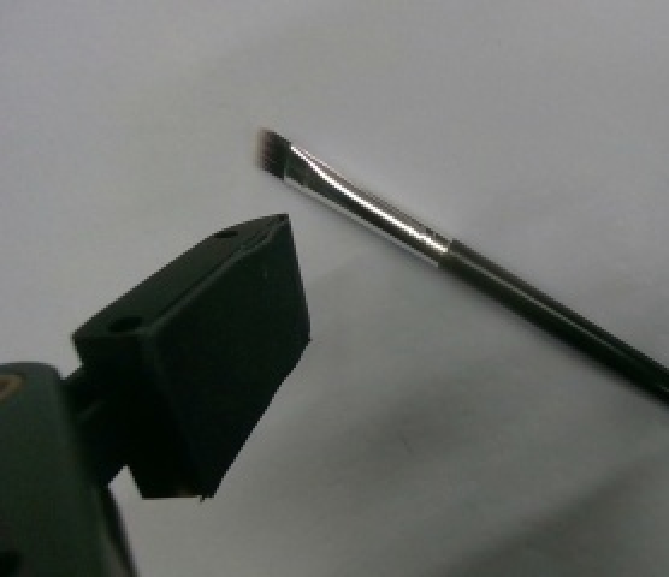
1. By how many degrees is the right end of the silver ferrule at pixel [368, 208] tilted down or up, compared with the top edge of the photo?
30° down.
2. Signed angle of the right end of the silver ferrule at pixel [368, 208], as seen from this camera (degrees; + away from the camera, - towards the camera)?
-15
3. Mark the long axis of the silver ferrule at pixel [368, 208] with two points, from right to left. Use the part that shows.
[444, 253] and [283, 160]
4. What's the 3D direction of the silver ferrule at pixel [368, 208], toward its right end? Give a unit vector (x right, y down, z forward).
[0.83, 0.50, -0.23]
